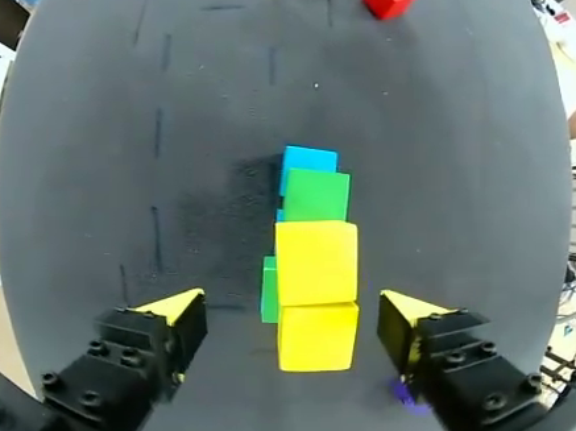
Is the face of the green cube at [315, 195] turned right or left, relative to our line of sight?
right
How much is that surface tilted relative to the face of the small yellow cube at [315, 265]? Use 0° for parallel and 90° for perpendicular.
4°
